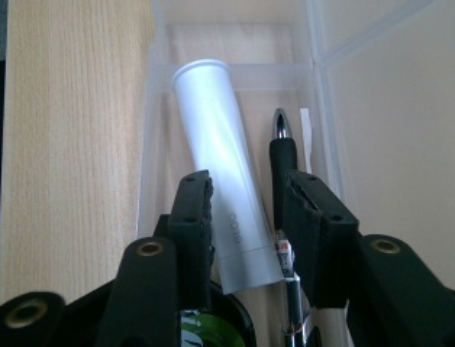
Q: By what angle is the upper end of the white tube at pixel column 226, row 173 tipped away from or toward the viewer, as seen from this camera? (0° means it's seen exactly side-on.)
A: 12 degrees away from the viewer
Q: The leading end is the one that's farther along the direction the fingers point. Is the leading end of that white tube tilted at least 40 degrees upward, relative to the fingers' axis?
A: yep
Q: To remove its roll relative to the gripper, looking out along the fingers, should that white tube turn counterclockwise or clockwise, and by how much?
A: turn it 16 degrees clockwise
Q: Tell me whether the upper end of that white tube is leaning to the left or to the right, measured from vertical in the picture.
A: to the left
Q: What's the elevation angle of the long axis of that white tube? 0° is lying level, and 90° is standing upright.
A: 6 degrees
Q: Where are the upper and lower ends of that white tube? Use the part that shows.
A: column 197, row 61 and column 255, row 286
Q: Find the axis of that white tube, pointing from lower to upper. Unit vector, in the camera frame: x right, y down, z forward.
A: x=-0.25, y=-0.95, z=0.18
